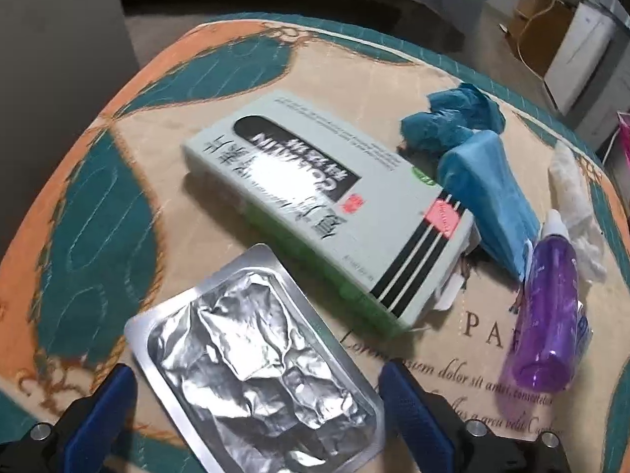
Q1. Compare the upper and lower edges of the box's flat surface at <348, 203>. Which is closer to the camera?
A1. Lower

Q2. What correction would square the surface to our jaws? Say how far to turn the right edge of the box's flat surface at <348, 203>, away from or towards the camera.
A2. Turn it away from the camera by 1 degree

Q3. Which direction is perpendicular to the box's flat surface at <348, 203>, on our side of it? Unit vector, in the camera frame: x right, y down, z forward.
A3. (0.16, -0.47, -0.87)

